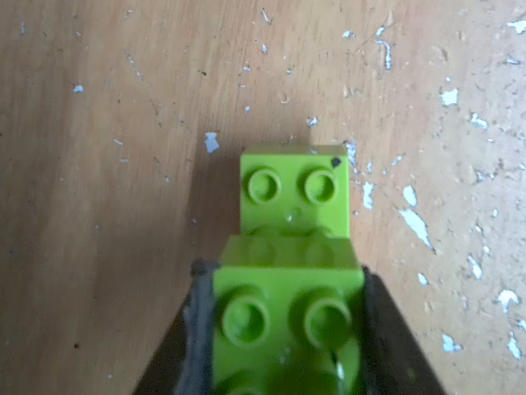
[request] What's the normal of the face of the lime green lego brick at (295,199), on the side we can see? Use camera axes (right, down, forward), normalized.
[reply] (-0.07, 0.33, -0.94)
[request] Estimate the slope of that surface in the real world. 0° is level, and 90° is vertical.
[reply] 5 deg
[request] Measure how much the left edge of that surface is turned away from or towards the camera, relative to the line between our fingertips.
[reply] Away by 2 deg
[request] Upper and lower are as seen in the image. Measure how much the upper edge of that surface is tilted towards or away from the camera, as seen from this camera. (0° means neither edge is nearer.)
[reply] Towards by 20 deg
